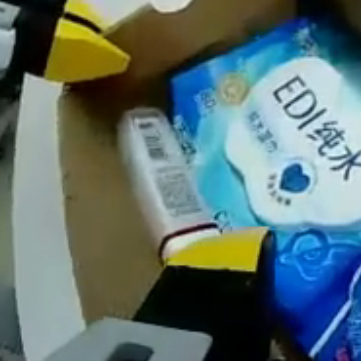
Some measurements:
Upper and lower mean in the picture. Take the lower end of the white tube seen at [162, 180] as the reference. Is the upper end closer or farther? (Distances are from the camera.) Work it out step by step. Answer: Ends: upper [135, 108]; lower [193, 249]
Axis, lower to upper (right, down, forward): x=-0.33, y=-0.76, z=0.55
Result: Farther
